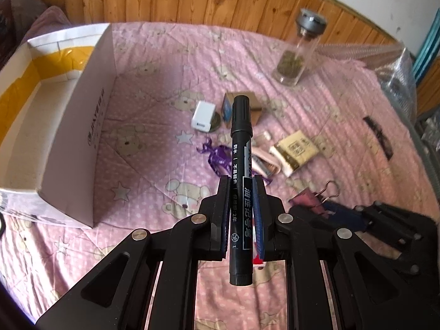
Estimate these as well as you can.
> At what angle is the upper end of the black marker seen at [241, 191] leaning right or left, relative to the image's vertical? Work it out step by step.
Ends: upper [241, 95]; lower [241, 285]
Result: 0°.
